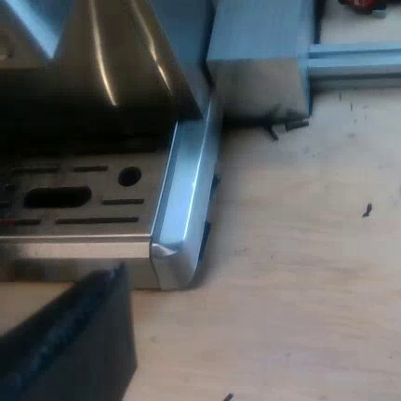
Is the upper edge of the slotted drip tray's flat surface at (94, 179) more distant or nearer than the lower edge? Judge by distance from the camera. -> More distant.
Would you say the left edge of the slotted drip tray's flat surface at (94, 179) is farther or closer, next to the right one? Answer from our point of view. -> Farther.
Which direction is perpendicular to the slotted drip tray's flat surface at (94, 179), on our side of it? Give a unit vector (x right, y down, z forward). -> x=-0.32, y=-0.52, z=-0.79
